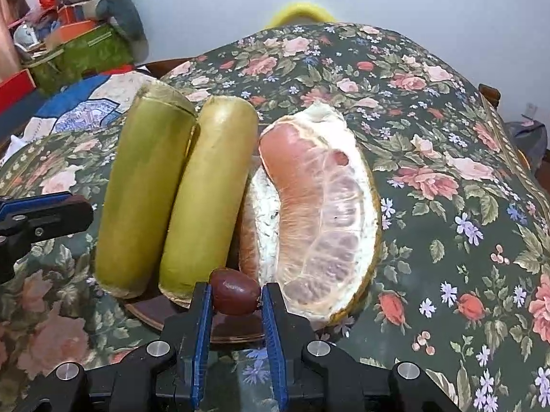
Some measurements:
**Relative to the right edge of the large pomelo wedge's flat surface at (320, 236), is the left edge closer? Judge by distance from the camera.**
no

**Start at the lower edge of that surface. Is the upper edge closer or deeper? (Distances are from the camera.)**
deeper

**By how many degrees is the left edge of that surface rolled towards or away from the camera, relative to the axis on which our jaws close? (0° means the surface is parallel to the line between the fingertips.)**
35° away from the camera

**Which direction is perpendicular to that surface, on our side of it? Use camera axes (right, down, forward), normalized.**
[-0.45, -0.28, -0.85]

